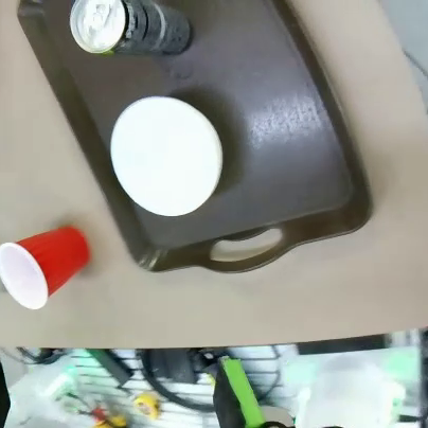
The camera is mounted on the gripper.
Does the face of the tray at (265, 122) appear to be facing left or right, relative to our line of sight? left
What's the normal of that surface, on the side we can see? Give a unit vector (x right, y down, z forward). x=-0.40, y=0.34, z=-0.85
